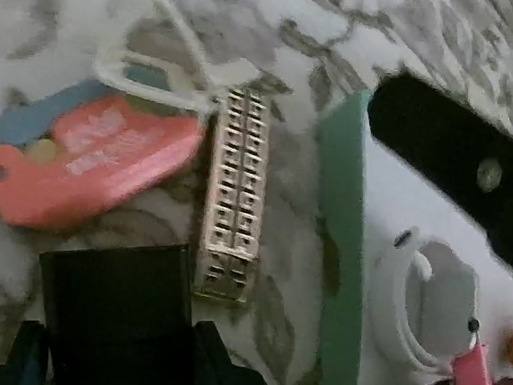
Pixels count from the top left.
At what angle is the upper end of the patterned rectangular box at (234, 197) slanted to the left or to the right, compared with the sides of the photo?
Right by 8°.

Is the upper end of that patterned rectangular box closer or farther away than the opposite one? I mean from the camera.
Farther away.

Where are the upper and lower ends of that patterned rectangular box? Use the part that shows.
(248, 87) and (216, 306)

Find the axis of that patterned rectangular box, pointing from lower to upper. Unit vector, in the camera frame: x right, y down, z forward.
[0.12, -0.92, 0.37]

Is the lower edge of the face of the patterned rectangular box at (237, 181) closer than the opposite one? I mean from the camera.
Yes.

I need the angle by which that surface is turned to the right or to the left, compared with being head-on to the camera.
Right by 29°.

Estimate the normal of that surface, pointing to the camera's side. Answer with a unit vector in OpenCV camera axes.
[0.51, -0.26, -0.82]

